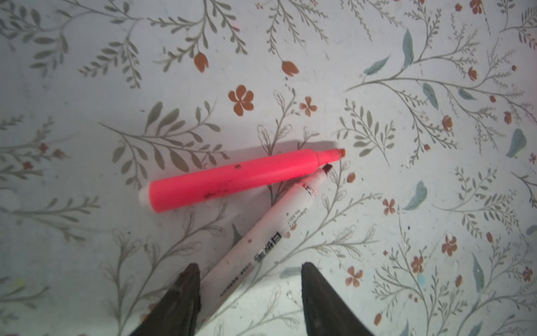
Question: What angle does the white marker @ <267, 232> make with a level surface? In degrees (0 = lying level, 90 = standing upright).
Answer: 5 degrees

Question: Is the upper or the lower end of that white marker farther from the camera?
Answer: the upper end

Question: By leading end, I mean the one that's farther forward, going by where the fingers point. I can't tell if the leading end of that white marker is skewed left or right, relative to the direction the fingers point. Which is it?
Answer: right

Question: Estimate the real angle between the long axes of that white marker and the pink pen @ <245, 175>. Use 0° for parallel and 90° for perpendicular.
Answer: 26 degrees

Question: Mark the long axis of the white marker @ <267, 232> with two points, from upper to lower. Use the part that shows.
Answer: <330, 165> and <191, 312>

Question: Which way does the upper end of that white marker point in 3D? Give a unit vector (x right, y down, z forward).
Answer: (0.71, -0.62, 0.33)

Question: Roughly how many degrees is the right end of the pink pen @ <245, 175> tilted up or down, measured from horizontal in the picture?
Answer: up by 15 degrees

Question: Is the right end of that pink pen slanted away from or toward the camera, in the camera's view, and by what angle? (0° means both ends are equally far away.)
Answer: away from the camera by 14 degrees

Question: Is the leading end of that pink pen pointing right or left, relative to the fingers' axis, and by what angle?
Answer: right by 73 degrees

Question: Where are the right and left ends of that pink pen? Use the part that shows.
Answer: <344, 149> and <140, 203>

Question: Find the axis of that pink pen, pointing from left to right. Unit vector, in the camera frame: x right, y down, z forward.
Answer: (0.92, -0.23, 0.31)

